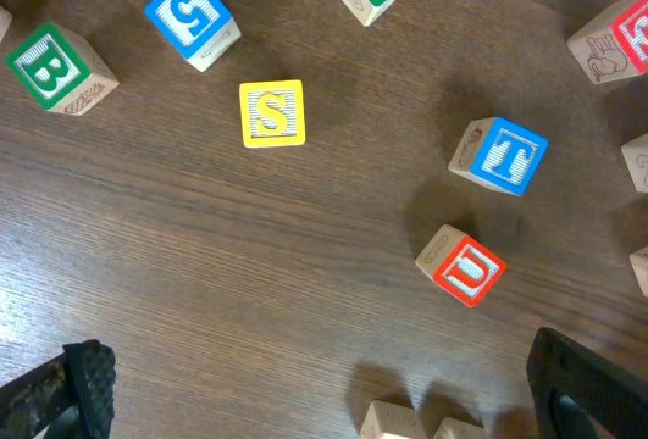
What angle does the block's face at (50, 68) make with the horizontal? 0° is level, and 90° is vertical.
1 degree.
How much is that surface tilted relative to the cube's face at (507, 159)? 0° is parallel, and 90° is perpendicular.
1 degree.
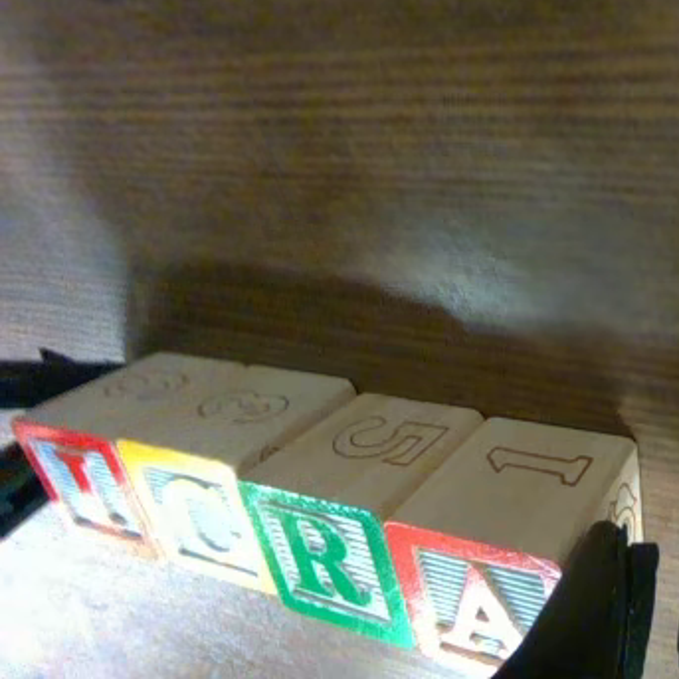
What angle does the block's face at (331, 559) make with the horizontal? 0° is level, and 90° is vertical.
1 degree.
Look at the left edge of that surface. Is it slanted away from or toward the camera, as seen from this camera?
Away from the camera.
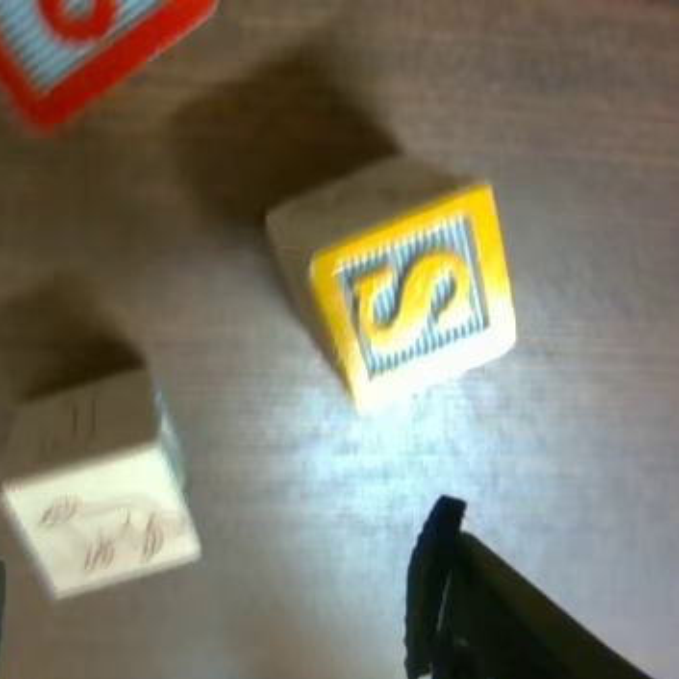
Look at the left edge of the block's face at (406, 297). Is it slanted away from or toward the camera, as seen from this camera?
Toward the camera.
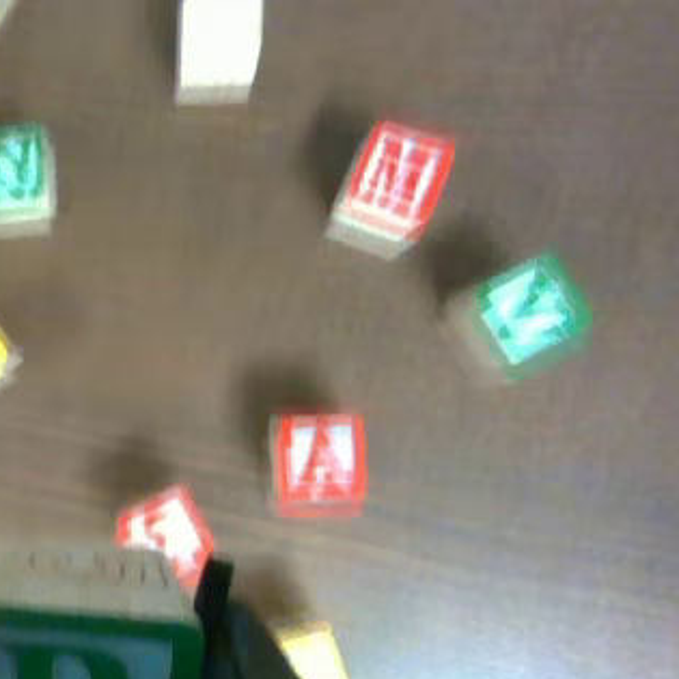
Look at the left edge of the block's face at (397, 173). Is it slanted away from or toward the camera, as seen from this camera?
Toward the camera.
